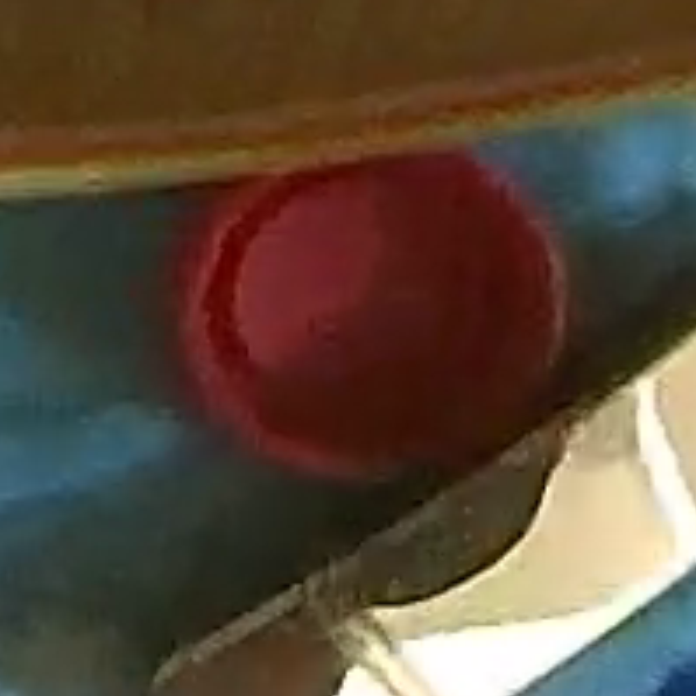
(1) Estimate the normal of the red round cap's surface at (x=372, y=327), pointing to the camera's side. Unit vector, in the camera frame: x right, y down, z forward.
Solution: (0.05, 0.09, -0.99)
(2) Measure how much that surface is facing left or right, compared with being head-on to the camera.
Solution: right by 3 degrees
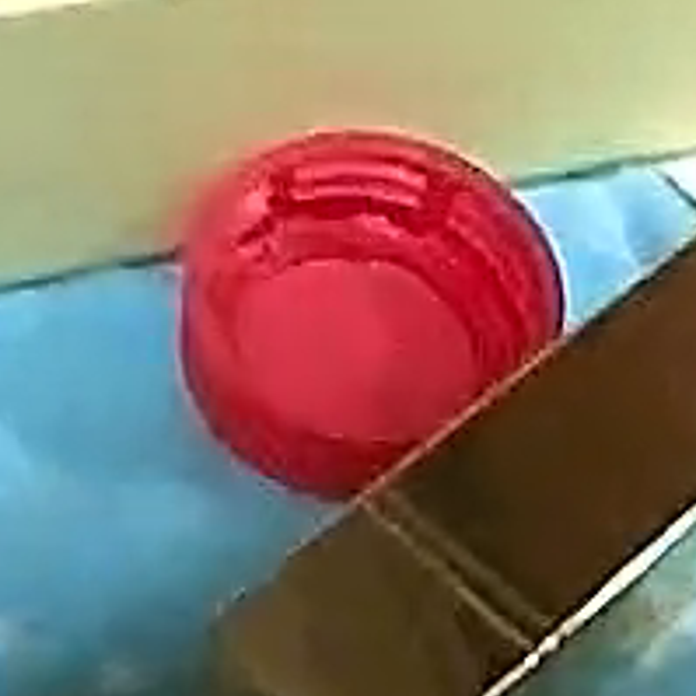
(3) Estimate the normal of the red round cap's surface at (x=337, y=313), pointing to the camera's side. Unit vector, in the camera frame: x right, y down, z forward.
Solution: (0.15, -0.36, -0.92)
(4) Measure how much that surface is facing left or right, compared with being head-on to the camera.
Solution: right by 9 degrees
